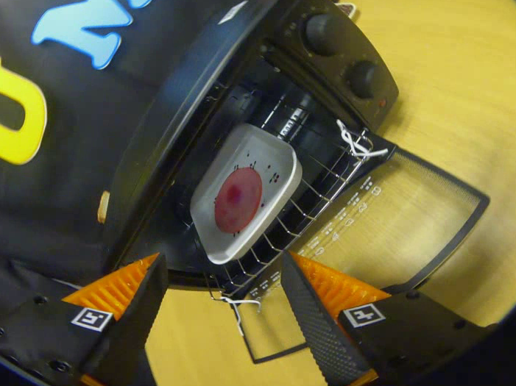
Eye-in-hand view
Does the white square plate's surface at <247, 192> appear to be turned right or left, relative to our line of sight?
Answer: Left
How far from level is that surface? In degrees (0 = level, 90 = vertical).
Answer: 3 deg
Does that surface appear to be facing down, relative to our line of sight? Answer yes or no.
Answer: No
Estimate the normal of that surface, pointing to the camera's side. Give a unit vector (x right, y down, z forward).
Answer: x=-0.74, y=-0.29, z=-0.60
